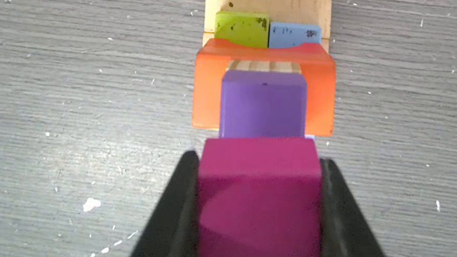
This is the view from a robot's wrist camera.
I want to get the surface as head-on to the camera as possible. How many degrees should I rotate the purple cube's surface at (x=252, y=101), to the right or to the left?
Turn it 1° right.
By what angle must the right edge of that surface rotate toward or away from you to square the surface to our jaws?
Turn it 2° toward me.
